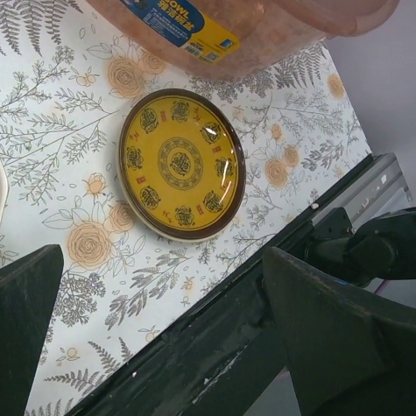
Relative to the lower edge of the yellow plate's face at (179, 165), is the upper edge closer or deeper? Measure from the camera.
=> Deeper
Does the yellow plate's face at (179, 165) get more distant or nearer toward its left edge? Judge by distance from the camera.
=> Nearer
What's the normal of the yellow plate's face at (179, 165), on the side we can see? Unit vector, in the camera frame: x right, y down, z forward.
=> [0.61, -0.10, -0.78]
